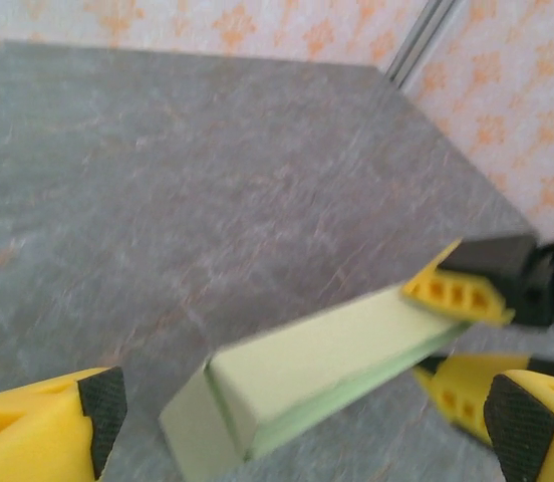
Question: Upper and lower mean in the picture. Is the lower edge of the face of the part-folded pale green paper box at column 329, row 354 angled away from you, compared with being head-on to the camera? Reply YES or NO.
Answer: NO

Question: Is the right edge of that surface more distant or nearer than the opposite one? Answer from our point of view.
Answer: More distant

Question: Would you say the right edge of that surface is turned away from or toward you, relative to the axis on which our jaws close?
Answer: Away from me

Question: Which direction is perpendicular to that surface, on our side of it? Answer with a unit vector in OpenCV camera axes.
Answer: [0.19, -0.85, -0.49]

